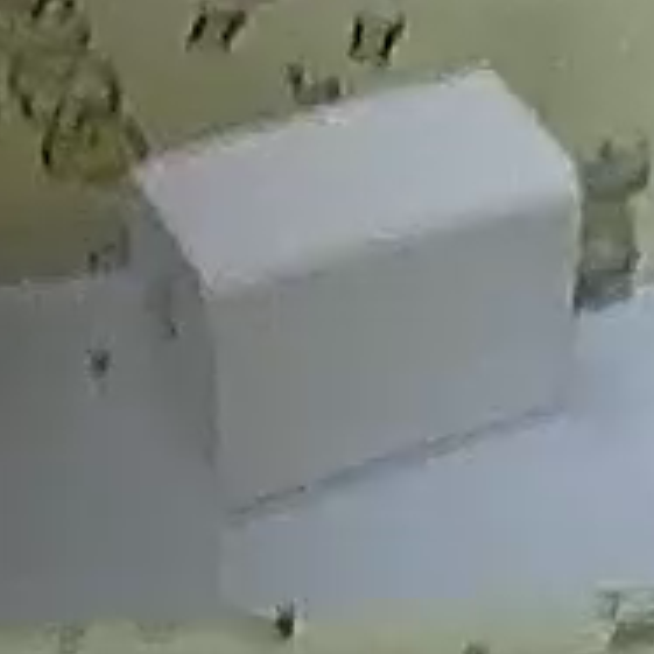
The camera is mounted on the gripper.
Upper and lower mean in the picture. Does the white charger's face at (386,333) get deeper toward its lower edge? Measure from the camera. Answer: yes
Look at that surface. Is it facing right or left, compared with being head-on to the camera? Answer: right
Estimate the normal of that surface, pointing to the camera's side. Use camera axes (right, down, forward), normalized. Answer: [0.36, 0.58, -0.73]
